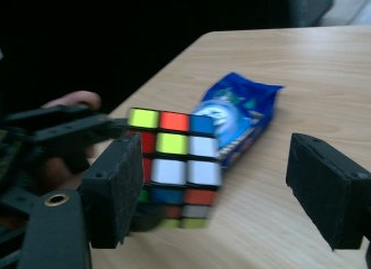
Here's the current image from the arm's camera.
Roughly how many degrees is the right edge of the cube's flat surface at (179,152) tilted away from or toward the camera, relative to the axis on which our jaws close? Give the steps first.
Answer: Normal (right, down, forward): (0.10, -0.61, -0.79)
Line between the fingertips: (1.00, 0.01, -0.03)
Result: away from the camera by 7 deg
